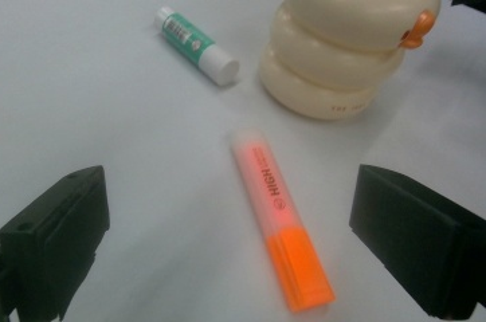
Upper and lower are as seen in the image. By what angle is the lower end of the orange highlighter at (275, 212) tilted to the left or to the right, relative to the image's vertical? 21 deg right
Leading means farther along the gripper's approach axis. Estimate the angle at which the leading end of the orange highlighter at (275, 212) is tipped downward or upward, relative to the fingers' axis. 37 deg up
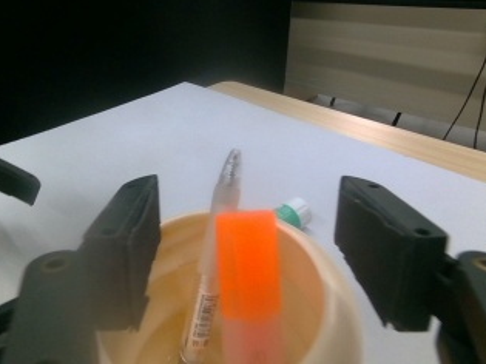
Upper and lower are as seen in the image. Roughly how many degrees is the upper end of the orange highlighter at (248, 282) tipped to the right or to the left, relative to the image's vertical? 2 deg left
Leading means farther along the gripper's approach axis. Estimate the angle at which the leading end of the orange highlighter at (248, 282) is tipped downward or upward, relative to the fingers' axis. 71 deg up
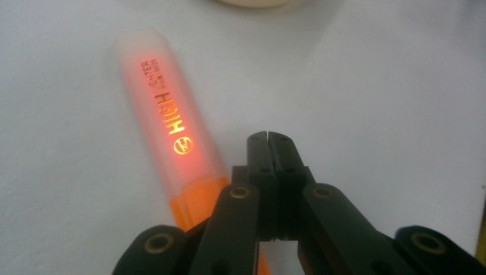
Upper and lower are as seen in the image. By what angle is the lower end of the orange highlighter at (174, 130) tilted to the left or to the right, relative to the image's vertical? 23 deg right
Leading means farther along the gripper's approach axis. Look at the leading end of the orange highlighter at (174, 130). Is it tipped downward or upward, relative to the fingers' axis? Up
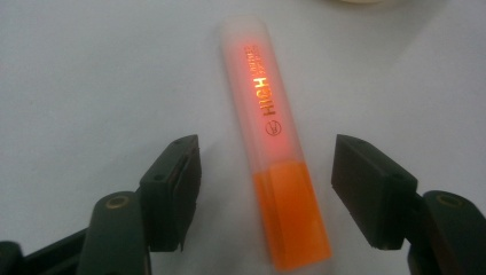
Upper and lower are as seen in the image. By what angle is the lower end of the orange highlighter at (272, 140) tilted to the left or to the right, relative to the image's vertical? 15 deg right
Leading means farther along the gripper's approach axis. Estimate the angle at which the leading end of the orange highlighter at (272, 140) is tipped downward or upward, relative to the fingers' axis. 56 deg up
